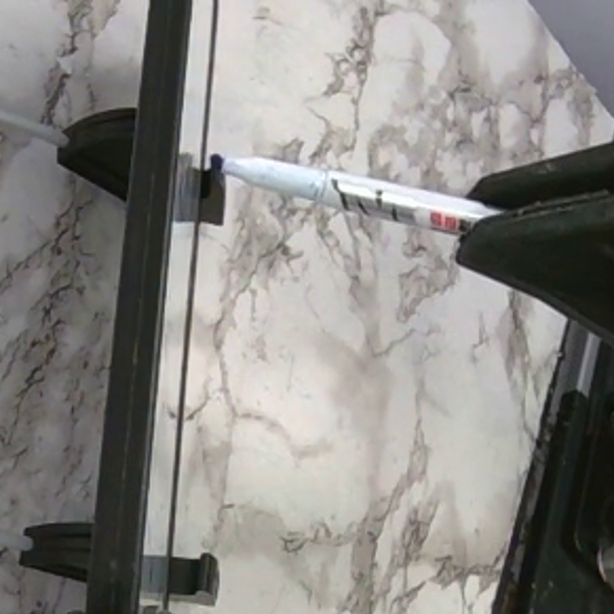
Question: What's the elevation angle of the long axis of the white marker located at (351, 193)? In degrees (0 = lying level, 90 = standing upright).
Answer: 29 degrees.

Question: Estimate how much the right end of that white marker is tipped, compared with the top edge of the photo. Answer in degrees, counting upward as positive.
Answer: -13

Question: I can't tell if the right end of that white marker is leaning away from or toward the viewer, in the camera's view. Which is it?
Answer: Away.

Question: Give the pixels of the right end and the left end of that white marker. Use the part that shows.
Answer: (494, 225) and (213, 162)

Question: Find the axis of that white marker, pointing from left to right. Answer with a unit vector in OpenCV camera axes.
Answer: [0.97, 0.22, 0.12]

